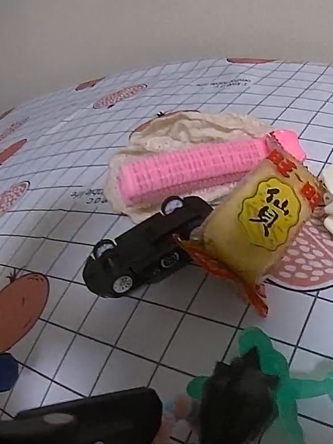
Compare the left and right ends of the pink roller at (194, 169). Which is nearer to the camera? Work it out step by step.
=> Ends: left (120, 193); right (270, 152)
Axis, right to left (right, down, forward): x=-0.91, y=0.33, z=-0.25
Result: the left end
